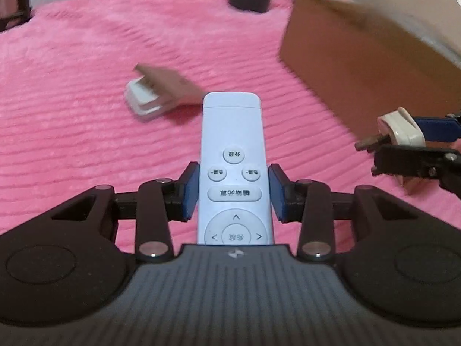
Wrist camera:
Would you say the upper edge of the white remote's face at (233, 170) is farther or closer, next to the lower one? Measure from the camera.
Farther
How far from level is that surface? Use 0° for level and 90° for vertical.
10 degrees
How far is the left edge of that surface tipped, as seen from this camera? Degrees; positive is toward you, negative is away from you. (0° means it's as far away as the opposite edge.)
2
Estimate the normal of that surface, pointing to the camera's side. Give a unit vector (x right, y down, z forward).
(0.02, -0.51, -0.86)
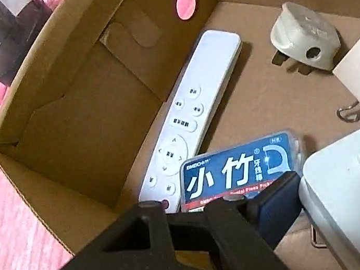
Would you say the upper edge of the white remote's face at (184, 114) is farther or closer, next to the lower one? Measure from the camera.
Farther
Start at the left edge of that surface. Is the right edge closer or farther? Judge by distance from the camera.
Closer
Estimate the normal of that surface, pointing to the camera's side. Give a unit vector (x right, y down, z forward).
(-0.57, -0.31, -0.76)
